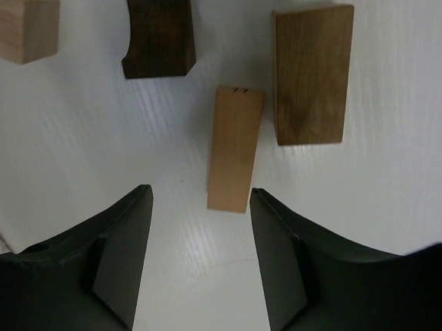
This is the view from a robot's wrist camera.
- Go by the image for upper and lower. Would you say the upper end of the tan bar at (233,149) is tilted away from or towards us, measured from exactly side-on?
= towards
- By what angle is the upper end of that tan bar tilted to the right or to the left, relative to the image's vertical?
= right by 9 degrees
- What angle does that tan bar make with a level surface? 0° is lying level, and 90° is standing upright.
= 2 degrees
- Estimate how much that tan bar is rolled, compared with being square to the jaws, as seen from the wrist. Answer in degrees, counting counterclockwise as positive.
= -6
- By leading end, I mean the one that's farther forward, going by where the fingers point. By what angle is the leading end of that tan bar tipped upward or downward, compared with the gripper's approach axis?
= up by 68 degrees
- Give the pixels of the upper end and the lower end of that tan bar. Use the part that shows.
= (243,87) and (224,211)
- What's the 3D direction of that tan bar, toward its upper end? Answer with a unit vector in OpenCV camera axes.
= (0.12, -0.87, -0.48)
